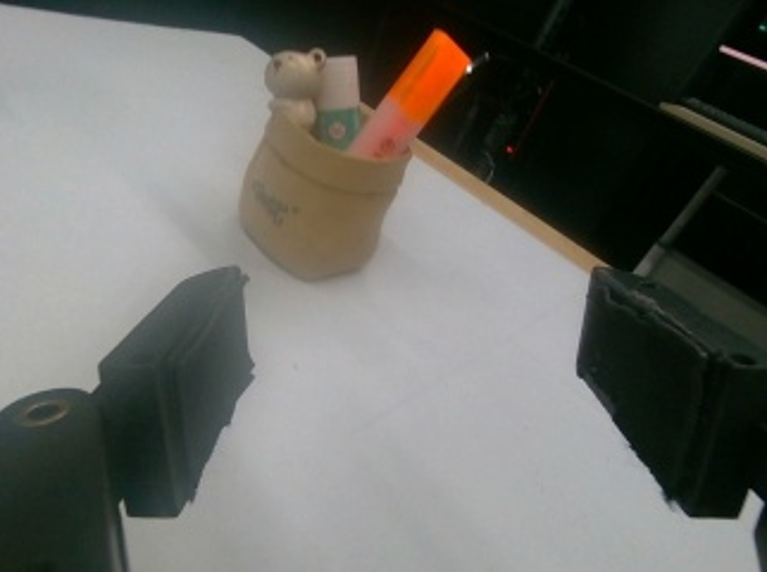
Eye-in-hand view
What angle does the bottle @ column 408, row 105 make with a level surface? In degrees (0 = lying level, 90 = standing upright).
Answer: 65 degrees
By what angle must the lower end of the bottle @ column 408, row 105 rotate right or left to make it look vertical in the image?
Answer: Turn it 37 degrees right
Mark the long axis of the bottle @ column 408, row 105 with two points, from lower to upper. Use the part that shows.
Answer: column 365, row 164 and column 455, row 42
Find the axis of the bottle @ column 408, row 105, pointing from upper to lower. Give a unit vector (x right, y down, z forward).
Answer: (-0.61, 0.76, 0.21)
